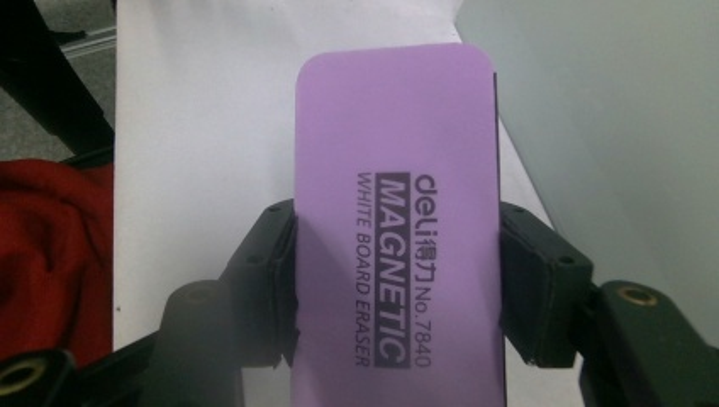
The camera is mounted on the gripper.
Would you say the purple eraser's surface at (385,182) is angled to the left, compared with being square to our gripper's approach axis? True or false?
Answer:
true
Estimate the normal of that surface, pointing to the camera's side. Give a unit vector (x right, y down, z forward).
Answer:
x=-0.17, y=-0.07, z=-0.98
